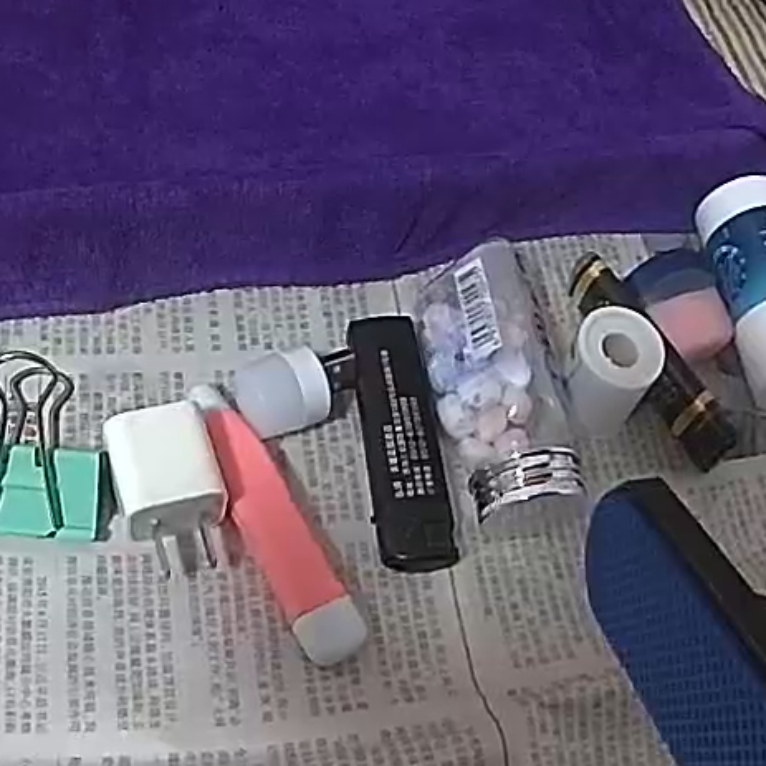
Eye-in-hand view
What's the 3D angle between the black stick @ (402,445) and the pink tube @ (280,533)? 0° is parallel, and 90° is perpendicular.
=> 19°
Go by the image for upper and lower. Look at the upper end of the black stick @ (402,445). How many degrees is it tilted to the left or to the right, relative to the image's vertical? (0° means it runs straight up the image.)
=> 10° to the left
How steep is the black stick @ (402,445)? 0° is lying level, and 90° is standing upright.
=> 0°
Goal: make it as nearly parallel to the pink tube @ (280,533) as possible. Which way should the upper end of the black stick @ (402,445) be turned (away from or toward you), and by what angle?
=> Turn it 7° toward me
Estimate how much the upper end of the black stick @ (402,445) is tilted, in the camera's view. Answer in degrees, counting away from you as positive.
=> 25
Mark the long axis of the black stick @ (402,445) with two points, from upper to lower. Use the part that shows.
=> (379,316) and (422,575)
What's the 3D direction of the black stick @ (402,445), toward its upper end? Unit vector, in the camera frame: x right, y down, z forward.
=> [-0.16, -0.87, 0.47]
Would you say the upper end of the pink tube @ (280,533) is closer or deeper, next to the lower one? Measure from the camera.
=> Deeper
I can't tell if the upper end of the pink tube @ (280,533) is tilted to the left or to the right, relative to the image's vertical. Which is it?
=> To the left
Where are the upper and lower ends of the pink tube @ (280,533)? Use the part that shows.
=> (220,404) and (341,661)
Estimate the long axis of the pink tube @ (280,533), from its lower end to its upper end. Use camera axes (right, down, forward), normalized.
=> [-0.46, -0.81, 0.36]
